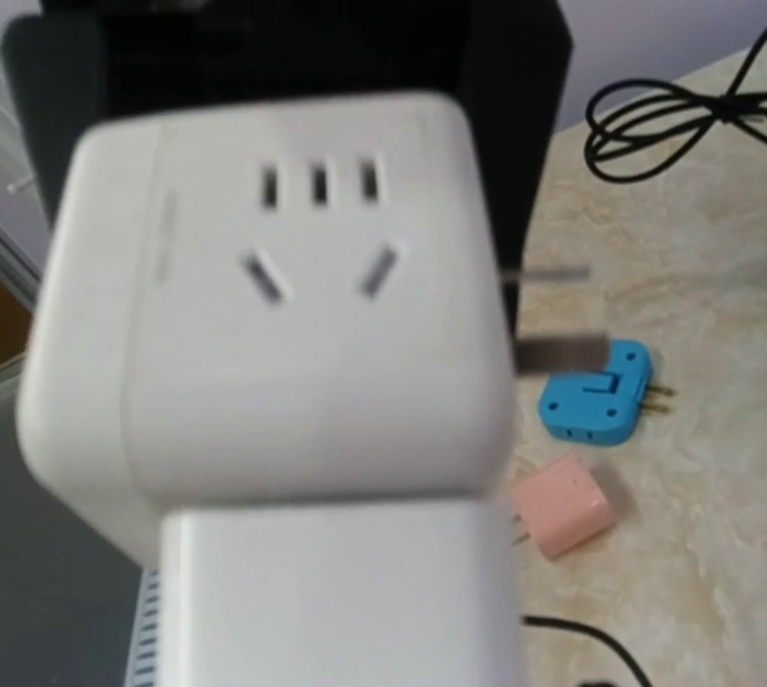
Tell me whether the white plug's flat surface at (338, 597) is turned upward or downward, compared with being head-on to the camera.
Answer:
up
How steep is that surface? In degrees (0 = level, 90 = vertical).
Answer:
28 deg
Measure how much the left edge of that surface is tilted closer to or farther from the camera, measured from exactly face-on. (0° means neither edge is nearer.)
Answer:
2 deg farther
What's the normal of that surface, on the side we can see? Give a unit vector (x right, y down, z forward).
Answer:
x=0.01, y=-0.58, z=-0.81
